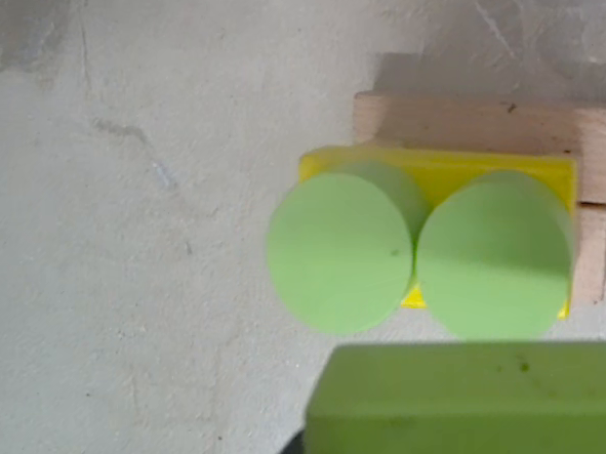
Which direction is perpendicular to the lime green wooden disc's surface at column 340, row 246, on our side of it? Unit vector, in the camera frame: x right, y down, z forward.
(-0.44, 0.22, -0.87)
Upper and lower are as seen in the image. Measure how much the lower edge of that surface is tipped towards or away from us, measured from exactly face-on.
Away by 16°.
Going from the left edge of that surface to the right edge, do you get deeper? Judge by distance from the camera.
No.
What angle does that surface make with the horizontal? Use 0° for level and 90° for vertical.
1°.
